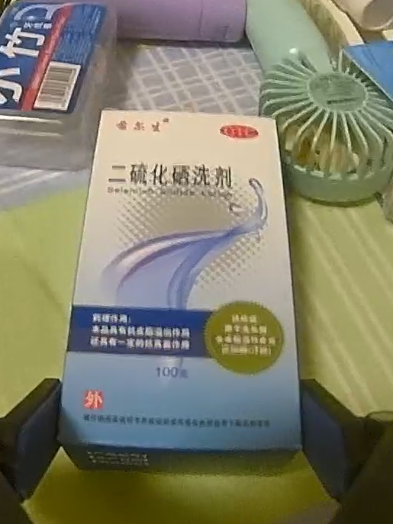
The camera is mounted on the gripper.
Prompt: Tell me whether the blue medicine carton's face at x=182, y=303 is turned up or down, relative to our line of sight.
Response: Up

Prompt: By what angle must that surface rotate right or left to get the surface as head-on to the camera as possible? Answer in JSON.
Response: {"turn": "left", "degrees": 1}

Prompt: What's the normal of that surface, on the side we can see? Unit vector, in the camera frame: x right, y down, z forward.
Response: x=0.04, y=-0.50, z=-0.86

